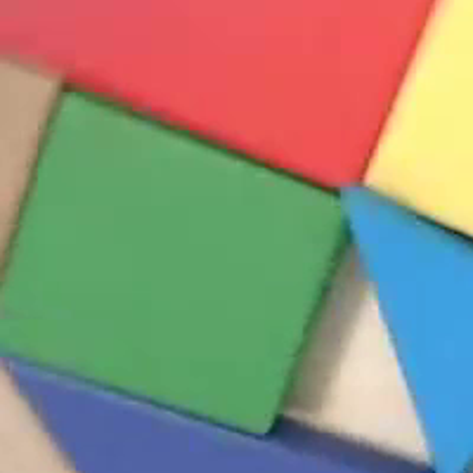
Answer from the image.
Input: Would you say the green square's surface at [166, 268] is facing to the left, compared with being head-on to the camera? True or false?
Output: true
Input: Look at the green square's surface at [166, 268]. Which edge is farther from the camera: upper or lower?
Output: lower
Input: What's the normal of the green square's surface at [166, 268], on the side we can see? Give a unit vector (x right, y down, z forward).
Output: [-0.23, 0.32, -0.92]
